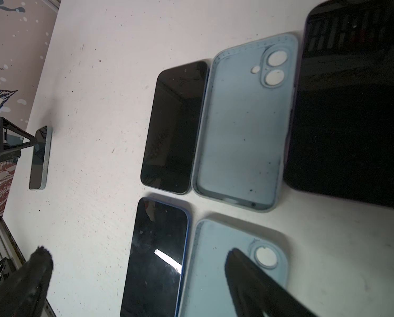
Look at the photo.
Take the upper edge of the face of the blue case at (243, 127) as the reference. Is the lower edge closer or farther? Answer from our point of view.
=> Closer.
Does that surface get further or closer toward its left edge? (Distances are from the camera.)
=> Further.
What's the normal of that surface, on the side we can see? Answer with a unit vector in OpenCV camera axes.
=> x=-0.37, y=-0.17, z=-0.91
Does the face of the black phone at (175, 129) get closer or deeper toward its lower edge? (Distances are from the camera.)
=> Closer.
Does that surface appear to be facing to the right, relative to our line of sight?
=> No.
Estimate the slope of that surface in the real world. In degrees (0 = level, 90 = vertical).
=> 2°.
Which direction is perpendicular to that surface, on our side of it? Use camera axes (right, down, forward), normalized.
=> x=-0.38, y=-0.16, z=-0.91
